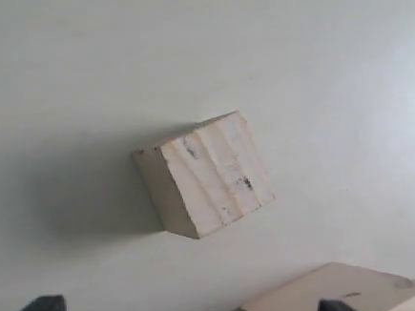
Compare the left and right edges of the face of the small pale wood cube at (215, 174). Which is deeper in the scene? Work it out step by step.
Normal (right, down, forward): x=0.43, y=-0.10, z=-0.90
Result: Right
